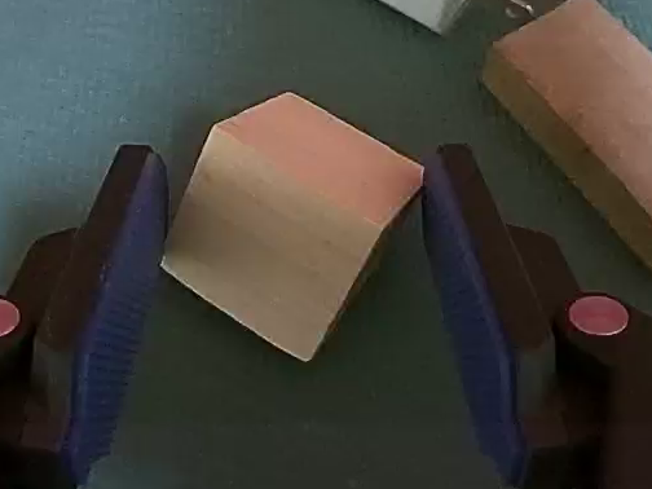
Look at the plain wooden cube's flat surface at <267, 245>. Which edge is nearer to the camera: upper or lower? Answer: Upper.
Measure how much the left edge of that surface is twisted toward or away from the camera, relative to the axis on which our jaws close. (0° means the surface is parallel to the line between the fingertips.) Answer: 24 degrees away.
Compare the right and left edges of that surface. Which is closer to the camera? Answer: Right.
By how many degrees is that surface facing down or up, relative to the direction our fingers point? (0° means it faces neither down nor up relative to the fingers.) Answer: 6 degrees up.
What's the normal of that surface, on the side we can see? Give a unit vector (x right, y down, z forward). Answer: (-0.37, 0.45, -0.81)
